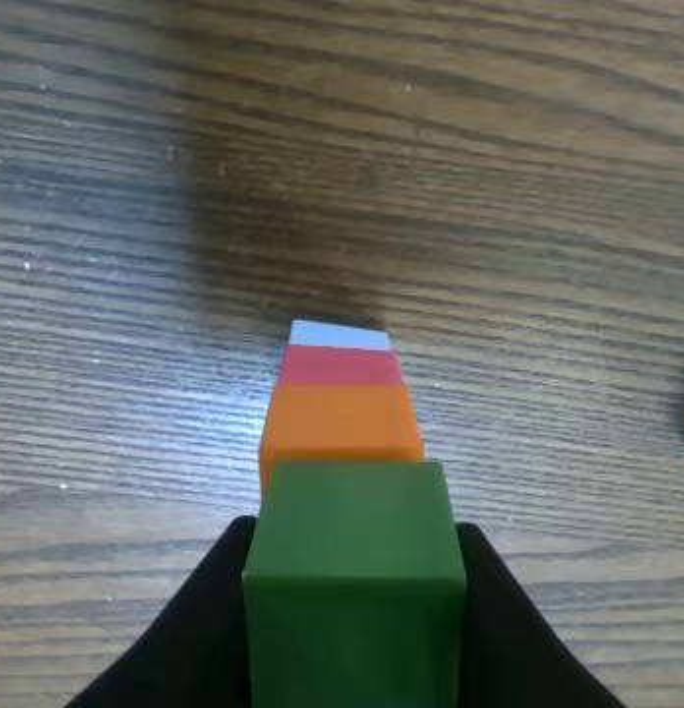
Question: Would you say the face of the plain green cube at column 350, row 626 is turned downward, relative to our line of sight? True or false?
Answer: True.

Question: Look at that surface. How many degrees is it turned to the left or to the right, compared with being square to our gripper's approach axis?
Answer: 2° to the right.

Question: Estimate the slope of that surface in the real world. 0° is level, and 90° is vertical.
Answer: 3°.

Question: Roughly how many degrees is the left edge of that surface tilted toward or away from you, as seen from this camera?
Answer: 2° toward me.

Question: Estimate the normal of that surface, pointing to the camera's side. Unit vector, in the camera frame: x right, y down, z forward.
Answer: (0.01, 0.27, -0.96)

